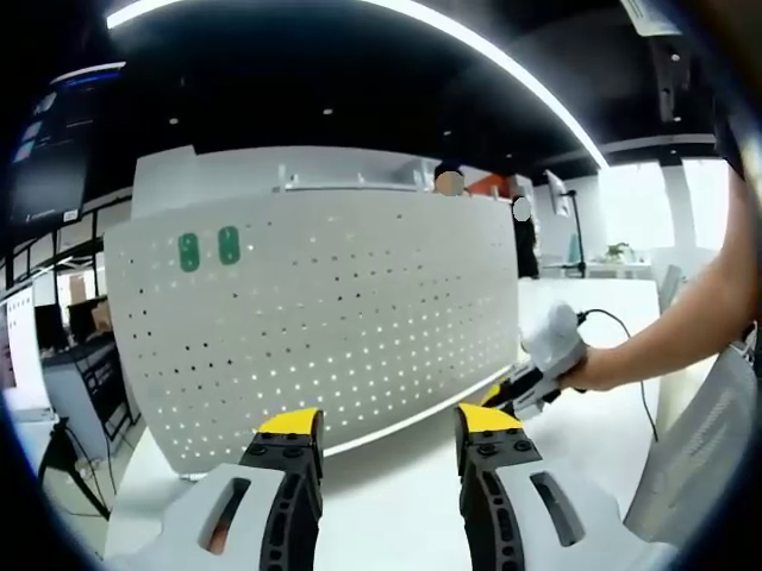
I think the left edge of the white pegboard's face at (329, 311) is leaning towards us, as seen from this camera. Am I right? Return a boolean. true
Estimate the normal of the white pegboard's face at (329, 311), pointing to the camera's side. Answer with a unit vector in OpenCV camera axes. x=0.46, y=0.03, z=-0.89
